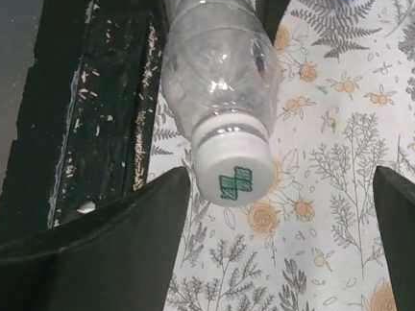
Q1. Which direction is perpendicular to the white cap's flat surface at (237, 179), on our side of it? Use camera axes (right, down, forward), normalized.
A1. x=0.05, y=0.64, z=-0.77

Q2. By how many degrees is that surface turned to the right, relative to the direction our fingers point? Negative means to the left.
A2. 13

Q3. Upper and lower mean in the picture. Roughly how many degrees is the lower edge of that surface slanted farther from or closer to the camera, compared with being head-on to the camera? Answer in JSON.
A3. {"direction": "farther", "degrees": 44}

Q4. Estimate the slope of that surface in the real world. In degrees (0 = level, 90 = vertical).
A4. 54°

